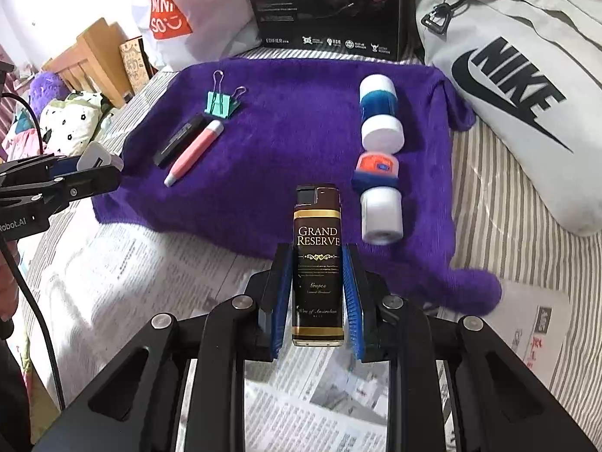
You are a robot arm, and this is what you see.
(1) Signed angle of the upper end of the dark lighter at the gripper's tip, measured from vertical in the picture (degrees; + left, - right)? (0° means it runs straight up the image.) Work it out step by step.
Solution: Ends: upper (315, 184); lower (318, 346)
Result: 1
